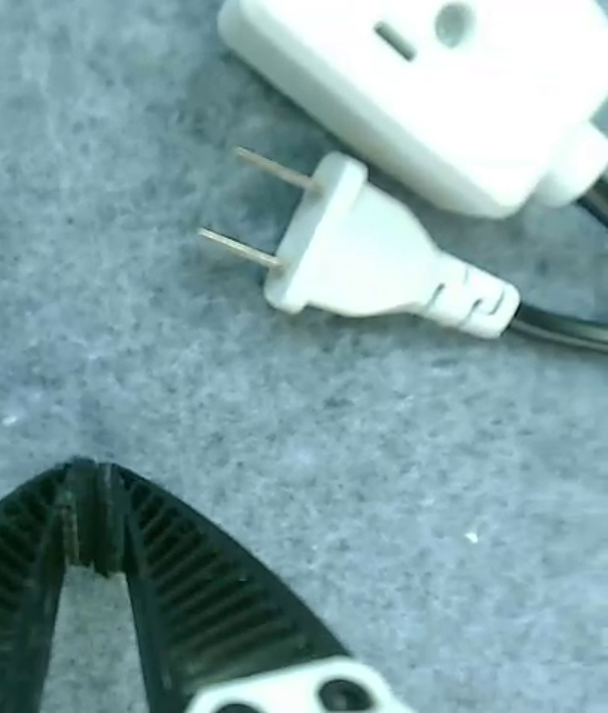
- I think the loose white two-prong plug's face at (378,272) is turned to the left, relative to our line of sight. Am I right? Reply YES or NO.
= NO
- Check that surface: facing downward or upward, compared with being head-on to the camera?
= downward
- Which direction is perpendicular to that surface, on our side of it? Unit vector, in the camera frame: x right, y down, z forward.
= (0.40, 0.35, -0.85)
